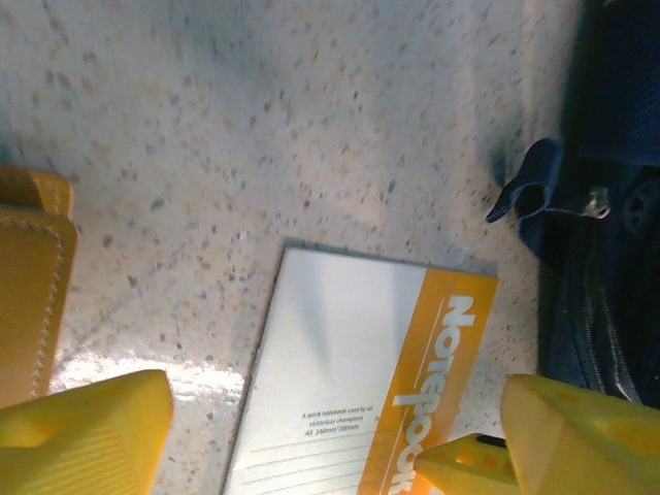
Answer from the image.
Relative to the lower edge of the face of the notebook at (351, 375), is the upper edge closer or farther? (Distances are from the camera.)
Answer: closer
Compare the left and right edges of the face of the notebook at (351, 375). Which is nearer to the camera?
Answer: the left edge
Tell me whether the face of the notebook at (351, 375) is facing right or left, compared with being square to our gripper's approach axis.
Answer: right
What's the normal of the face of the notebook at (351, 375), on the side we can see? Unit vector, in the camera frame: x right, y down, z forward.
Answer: [0.51, 0.24, -0.83]
